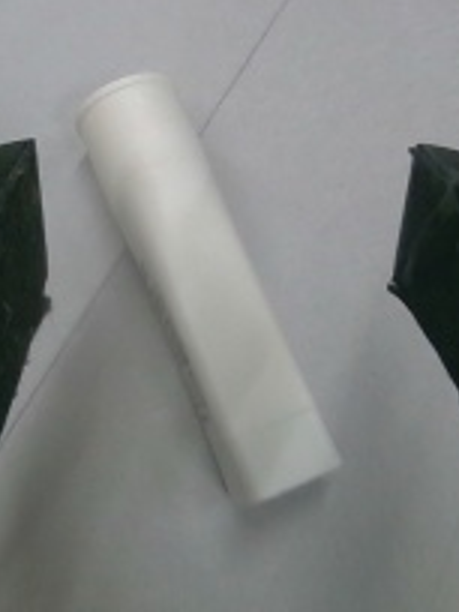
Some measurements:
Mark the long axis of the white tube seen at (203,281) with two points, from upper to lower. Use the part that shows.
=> (112,83) and (296,485)
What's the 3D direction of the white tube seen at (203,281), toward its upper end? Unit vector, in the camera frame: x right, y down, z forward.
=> x=-0.41, y=-0.90, z=0.16
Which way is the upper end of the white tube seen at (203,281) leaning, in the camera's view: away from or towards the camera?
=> Away
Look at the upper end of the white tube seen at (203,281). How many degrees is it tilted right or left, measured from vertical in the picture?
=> Left by 25 degrees
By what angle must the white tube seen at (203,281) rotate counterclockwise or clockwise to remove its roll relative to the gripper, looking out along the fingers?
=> Turn it clockwise by 28 degrees
